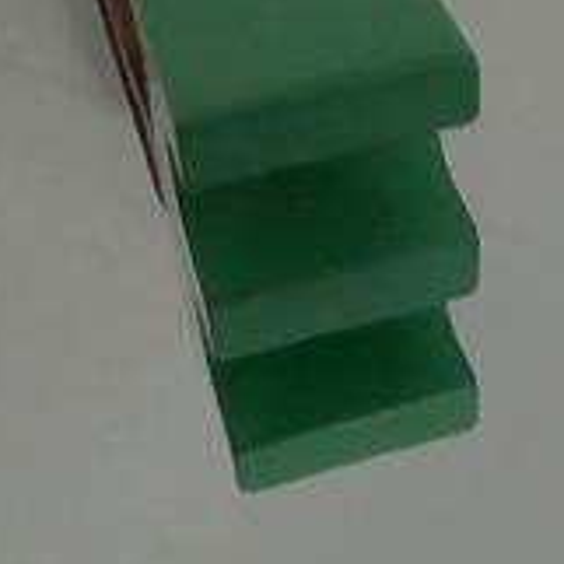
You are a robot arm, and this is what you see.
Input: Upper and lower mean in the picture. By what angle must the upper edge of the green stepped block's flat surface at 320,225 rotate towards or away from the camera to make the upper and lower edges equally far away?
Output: Turn it 29° towards the camera.
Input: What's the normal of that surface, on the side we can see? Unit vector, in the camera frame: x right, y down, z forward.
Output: [-0.09, -0.44, -0.89]
